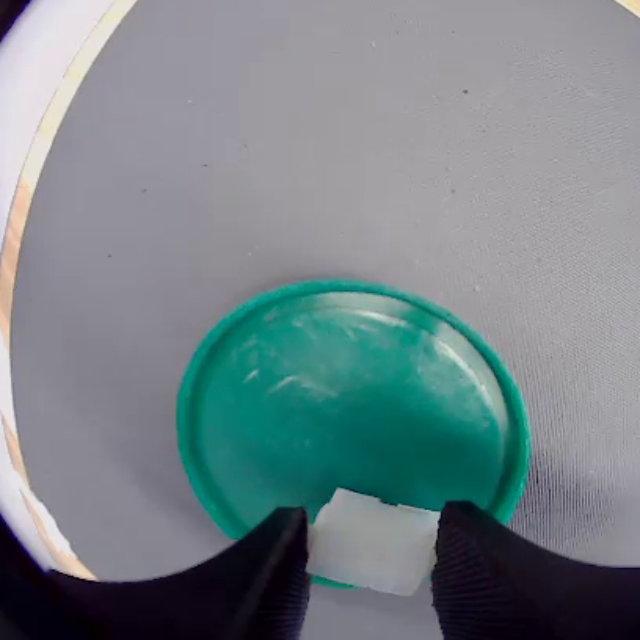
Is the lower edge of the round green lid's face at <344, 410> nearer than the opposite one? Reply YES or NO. NO
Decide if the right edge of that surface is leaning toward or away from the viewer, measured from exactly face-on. toward
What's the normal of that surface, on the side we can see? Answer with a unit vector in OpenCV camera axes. (-0.26, 0.11, -0.96)
